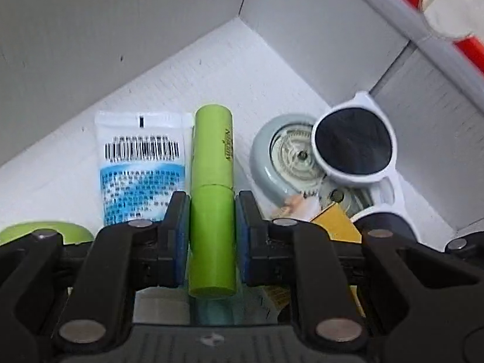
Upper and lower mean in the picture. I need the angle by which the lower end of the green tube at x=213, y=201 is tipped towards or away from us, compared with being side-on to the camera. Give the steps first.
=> Ends: lower x=217, y=299; upper x=210, y=104
Axis, upper to lower (right, down, forward): [0.07, 0.79, -0.61]
Result: towards by 37°
